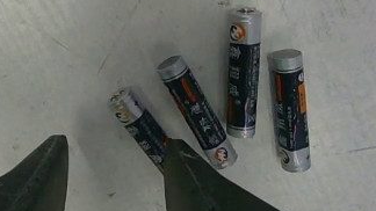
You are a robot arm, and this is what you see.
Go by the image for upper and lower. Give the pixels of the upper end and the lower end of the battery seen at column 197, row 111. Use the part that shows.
column 167, row 58 and column 228, row 166
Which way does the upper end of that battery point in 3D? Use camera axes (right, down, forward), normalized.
x=-0.45, y=-0.80, z=-0.40
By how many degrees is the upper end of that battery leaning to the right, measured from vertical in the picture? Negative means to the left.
-29
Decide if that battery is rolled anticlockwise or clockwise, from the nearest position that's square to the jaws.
Anticlockwise.
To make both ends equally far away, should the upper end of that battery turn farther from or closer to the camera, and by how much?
Turn it farther from the camera by 25°.
